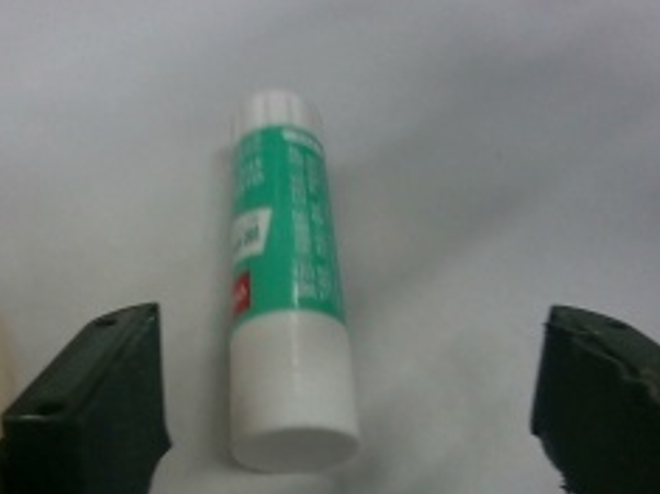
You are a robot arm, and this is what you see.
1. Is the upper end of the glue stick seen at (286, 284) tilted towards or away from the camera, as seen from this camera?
away from the camera
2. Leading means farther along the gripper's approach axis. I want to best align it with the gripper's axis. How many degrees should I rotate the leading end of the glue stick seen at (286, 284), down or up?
turn it down by 42°
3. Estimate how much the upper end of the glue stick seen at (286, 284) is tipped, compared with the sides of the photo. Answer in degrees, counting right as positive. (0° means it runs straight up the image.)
-3
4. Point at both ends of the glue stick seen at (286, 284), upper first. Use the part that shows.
(274, 91) and (297, 471)
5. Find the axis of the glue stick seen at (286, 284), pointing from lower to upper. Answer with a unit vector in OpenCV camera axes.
x=-0.09, y=-0.79, z=0.61
